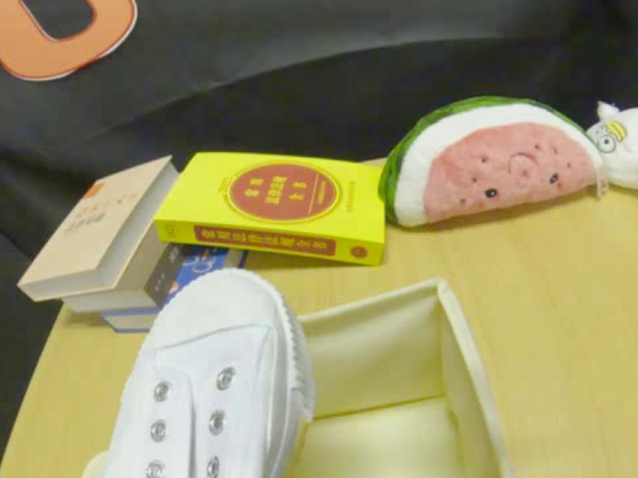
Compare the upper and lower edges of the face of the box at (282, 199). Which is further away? Upper.
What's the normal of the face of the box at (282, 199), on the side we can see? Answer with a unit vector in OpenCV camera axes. (0.06, -0.71, -0.71)
